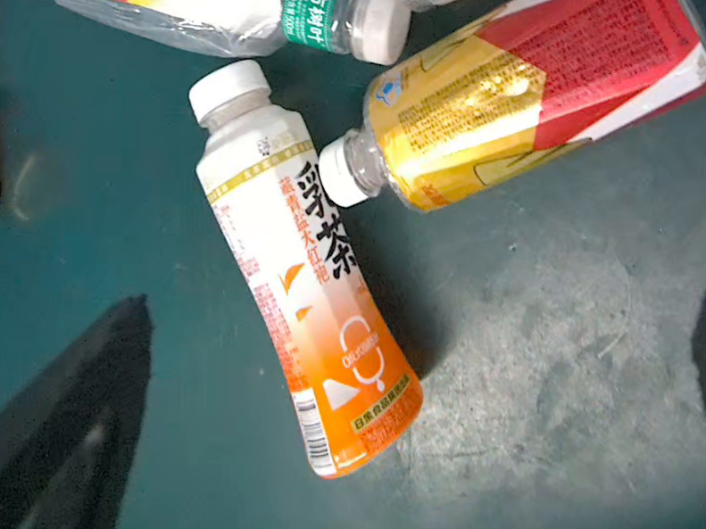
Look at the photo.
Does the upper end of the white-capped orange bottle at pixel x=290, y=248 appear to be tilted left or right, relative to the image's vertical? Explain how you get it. Ends: upper x=223, y=67; lower x=370, y=461
Result: left
